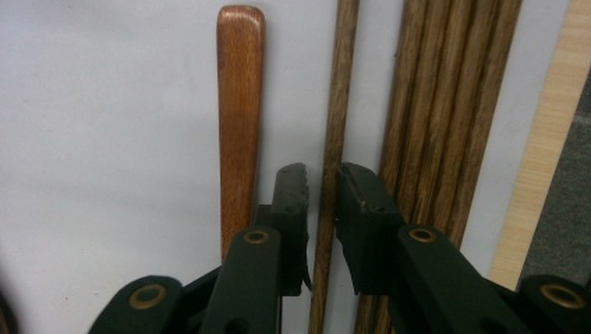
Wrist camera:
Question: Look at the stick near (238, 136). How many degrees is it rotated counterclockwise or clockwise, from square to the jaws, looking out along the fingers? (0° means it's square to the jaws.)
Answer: Clockwise by 3°.

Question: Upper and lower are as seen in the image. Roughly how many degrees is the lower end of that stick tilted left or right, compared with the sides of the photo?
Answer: Left by 1°.

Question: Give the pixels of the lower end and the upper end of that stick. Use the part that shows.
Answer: (235, 257) and (241, 5)

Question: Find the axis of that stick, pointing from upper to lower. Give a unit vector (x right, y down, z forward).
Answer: (-0.06, 0.98, 0.17)

